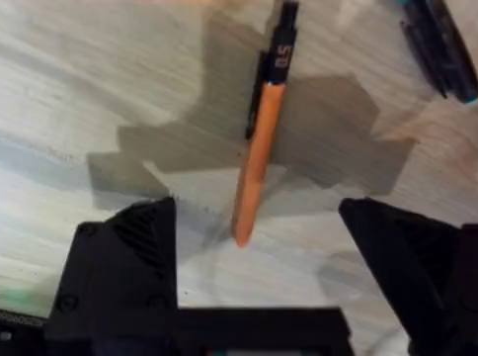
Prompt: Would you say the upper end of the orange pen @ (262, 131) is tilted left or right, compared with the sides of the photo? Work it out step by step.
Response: Ends: upper (289, 1); lower (238, 246)
Result: Right

